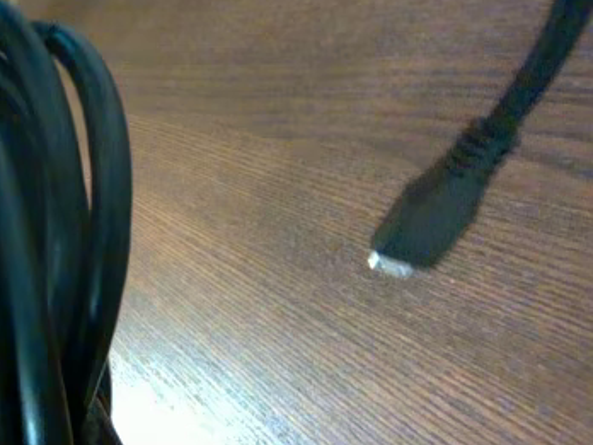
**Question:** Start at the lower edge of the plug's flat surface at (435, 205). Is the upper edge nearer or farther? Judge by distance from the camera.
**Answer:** farther

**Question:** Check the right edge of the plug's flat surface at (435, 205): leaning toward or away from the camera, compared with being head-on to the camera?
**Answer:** toward the camera

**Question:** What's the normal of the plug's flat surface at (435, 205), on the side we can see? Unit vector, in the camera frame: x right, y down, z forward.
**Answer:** x=-0.60, y=-0.36, z=-0.71

